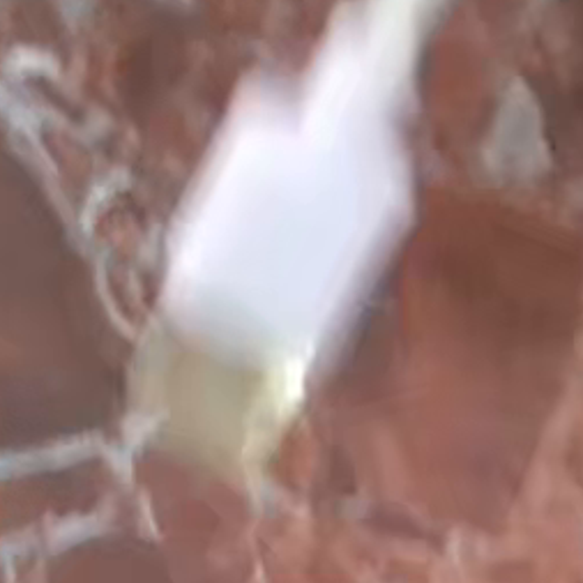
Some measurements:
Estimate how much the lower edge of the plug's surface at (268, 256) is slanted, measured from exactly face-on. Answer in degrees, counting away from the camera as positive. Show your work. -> Normal (right, down, forward): x=-0.20, y=0.06, z=-0.98
Result: 2
